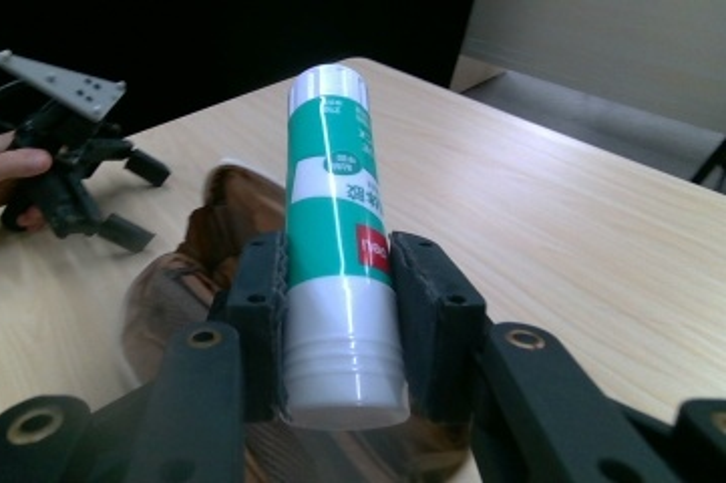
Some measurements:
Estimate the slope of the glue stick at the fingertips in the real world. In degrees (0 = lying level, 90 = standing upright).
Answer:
13°
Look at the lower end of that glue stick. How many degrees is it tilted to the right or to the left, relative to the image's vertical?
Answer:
right by 4°
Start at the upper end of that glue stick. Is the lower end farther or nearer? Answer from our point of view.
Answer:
nearer
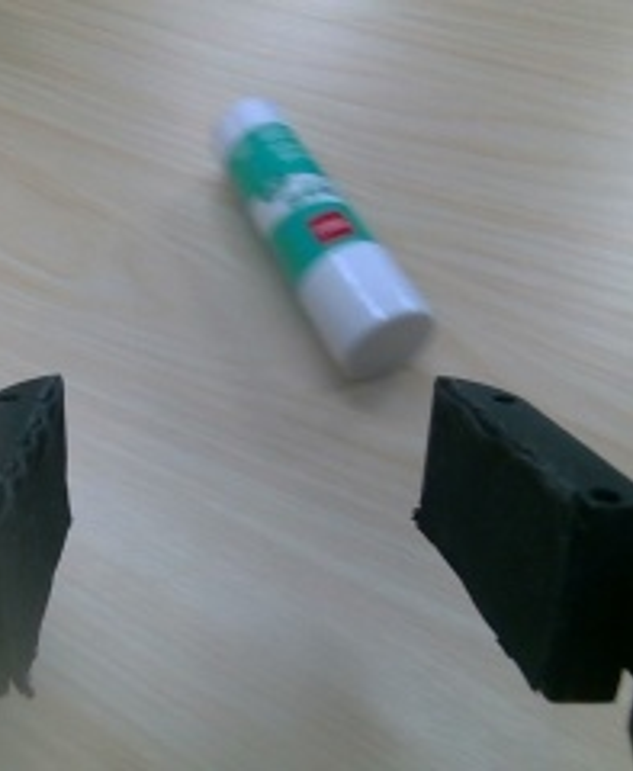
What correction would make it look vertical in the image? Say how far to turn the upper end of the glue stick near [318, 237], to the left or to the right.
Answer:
turn it right by 33°
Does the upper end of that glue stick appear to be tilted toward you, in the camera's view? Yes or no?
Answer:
no
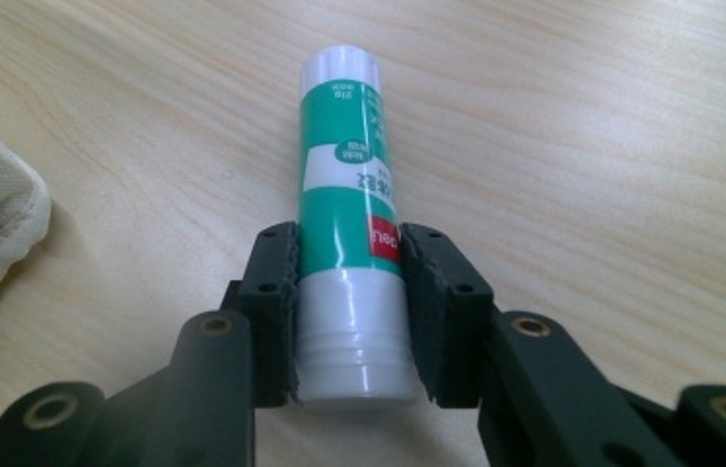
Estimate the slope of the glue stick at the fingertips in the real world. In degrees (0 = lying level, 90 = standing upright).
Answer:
2°
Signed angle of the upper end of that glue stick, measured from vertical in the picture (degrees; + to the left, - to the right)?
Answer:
4
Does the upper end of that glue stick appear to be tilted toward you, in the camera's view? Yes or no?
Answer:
no
